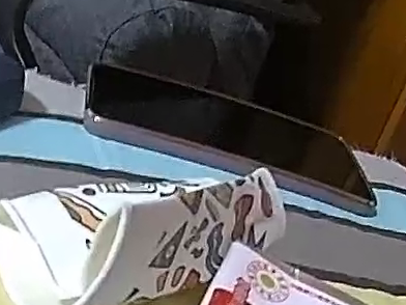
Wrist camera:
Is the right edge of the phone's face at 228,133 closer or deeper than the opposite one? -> deeper
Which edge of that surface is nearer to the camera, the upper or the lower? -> lower
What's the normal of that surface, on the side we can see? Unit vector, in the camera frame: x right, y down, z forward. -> x=0.34, y=-0.83, z=-0.44
